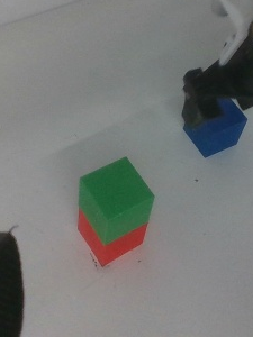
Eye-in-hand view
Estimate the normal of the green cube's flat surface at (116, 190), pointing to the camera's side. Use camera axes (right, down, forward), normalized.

(0.06, -0.51, -0.86)

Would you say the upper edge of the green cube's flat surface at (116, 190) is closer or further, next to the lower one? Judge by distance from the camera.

Further

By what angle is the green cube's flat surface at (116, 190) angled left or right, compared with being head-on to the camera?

3° right

